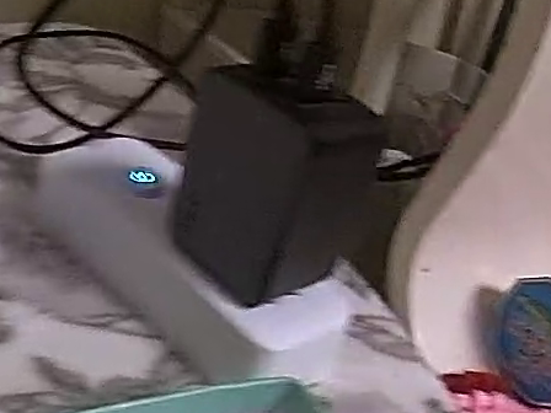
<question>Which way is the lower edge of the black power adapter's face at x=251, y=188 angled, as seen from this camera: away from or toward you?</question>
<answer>away</answer>
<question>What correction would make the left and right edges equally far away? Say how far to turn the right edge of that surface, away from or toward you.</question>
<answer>turn it 40° away from me</answer>
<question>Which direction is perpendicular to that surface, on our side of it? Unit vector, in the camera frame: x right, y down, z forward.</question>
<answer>(-0.61, 0.21, -0.76)</answer>
